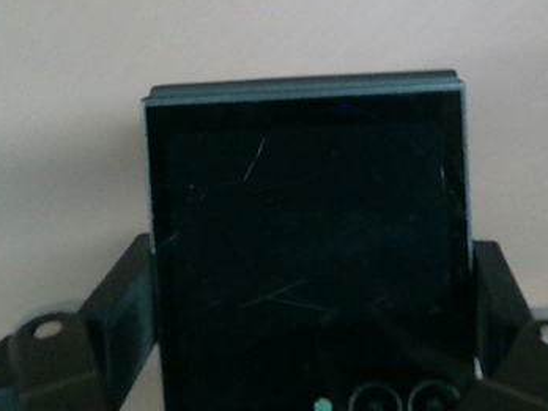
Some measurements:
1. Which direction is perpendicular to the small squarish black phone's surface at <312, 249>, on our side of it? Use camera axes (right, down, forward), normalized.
[-0.13, 0.25, -0.96]
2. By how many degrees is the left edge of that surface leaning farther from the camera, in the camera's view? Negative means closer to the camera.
4
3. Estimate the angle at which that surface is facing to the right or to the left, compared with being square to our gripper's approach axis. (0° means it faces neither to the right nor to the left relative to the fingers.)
0 degrees
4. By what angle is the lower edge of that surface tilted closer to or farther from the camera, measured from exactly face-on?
18 degrees farther
